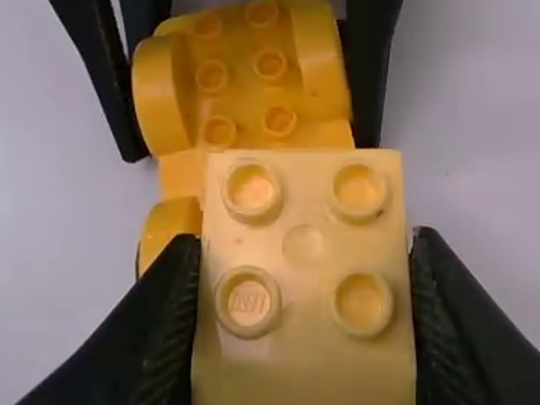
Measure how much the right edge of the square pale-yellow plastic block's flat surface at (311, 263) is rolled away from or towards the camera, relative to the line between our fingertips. away from the camera by 1°
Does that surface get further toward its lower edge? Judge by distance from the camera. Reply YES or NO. NO
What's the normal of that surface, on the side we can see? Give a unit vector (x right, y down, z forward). [-0.04, -0.25, -0.97]
